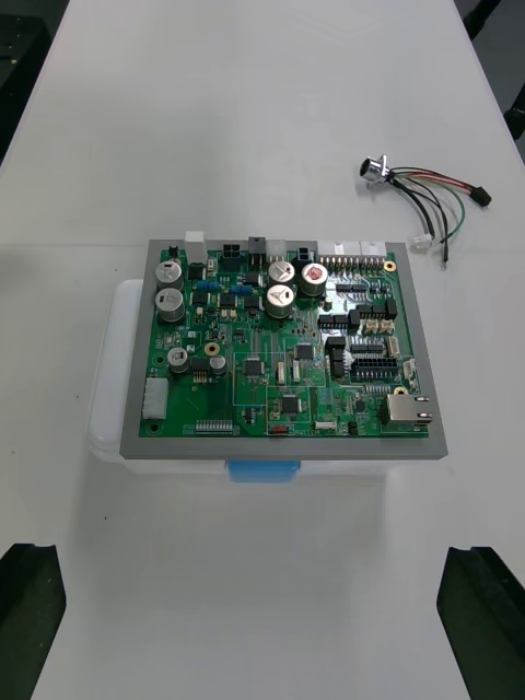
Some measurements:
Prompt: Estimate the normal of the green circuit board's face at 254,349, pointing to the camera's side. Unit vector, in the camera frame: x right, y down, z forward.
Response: x=0.03, y=-0.45, z=-0.89

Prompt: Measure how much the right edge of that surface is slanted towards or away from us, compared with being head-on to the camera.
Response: Away from us by 1°.

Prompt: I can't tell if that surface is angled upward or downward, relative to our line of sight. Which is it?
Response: Upward.

